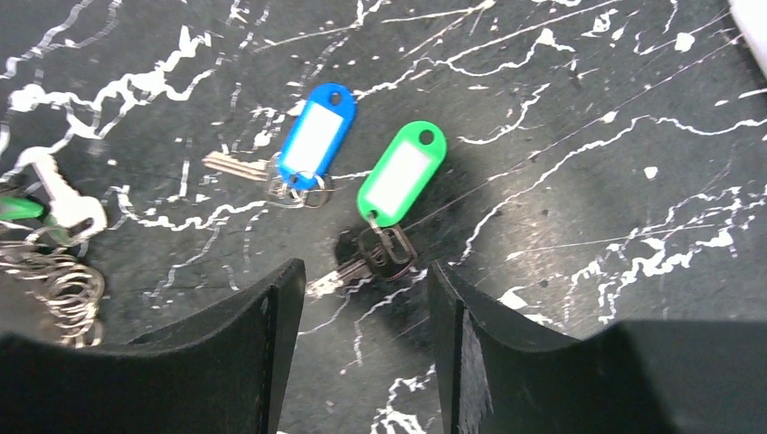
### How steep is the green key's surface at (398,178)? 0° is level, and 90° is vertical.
2 degrees

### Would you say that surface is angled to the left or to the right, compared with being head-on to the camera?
left

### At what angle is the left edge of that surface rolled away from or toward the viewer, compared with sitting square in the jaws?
away by 11 degrees

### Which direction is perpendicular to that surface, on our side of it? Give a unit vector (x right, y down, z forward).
[-0.19, 0.06, -0.98]

